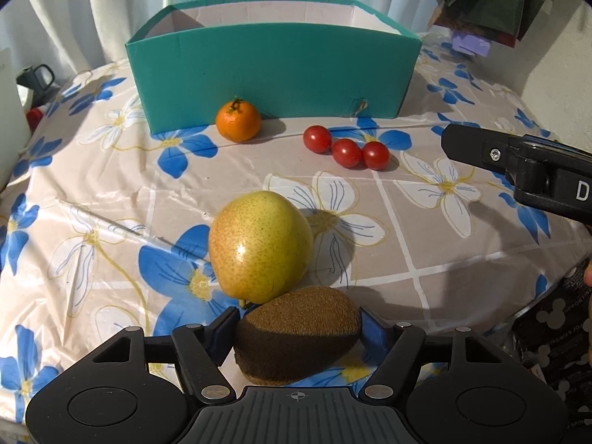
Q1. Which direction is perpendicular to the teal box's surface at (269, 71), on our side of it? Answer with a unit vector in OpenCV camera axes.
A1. [0.17, 0.83, -0.53]

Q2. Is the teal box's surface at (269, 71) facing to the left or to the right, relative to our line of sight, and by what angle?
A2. 7° right

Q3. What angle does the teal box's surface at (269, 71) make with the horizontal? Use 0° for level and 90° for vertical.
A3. 89°

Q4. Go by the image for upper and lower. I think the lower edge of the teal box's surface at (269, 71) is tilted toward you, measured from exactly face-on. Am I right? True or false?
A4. false

